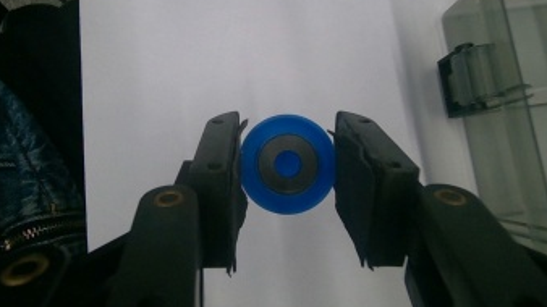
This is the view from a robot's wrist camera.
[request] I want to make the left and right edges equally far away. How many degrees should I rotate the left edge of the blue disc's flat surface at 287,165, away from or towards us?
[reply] turn it 3 deg away from us
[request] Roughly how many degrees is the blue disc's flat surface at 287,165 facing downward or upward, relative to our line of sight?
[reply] 5 deg down
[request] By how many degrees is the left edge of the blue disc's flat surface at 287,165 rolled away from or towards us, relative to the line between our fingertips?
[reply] 3 deg away
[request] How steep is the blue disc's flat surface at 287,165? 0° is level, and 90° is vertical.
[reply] 5 deg
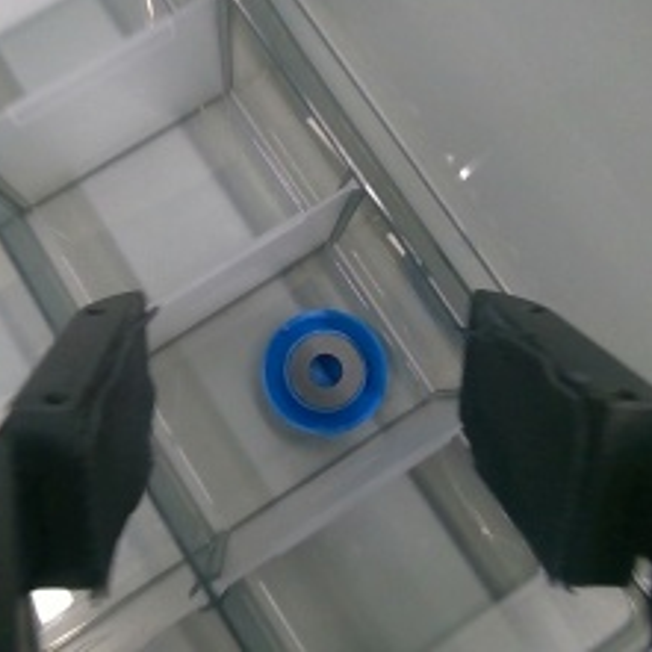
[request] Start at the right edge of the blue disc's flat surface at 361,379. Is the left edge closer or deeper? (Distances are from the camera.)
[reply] closer
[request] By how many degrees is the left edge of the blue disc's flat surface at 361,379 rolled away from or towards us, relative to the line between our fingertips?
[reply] 2 deg away
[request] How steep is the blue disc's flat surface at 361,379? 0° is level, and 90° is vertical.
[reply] 1 deg
